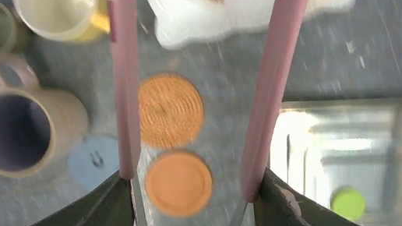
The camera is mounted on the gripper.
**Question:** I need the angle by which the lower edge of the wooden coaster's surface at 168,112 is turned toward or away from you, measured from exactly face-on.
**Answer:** 5 degrees away from me

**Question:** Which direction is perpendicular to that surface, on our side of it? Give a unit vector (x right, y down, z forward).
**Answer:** (0.06, 0.09, -0.99)

